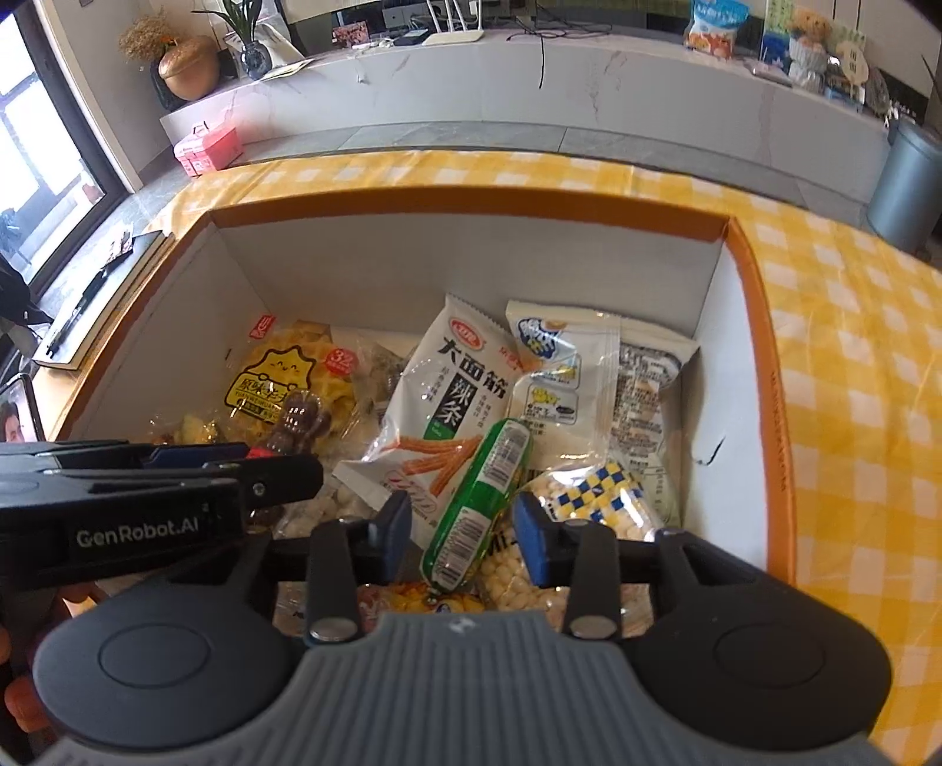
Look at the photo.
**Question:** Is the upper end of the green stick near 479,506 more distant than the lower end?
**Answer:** Yes

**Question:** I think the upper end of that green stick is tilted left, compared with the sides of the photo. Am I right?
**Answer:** No

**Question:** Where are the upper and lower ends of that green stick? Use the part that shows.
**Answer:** 521,422 and 435,589

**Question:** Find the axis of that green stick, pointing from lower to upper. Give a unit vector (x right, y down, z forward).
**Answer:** [0.43, -0.72, 0.54]

